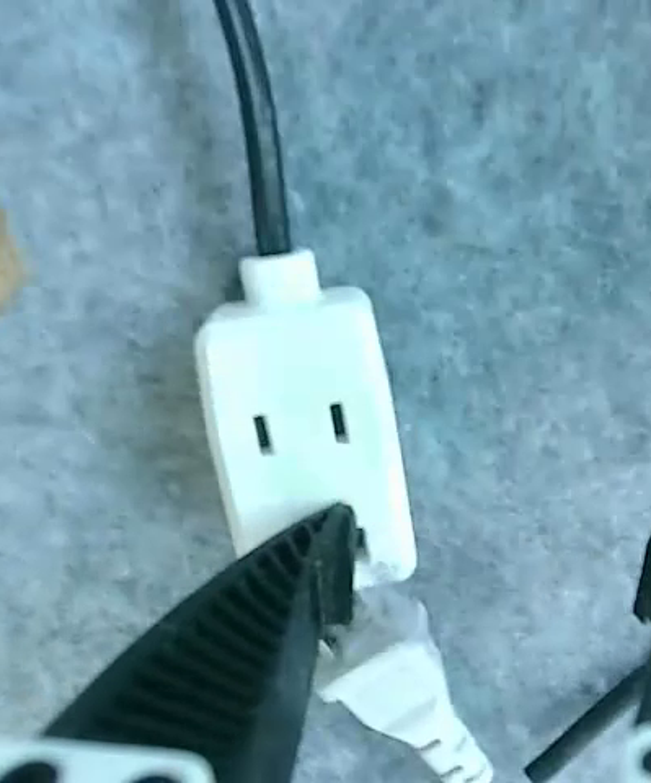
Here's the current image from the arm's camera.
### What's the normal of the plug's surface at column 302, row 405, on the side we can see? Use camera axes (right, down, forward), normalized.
[-0.06, 0.33, -0.94]

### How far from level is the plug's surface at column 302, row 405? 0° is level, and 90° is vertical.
1 degree.

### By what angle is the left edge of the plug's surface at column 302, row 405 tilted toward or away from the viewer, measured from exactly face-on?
5 degrees away.

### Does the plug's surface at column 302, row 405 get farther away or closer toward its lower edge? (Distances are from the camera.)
Farther away.

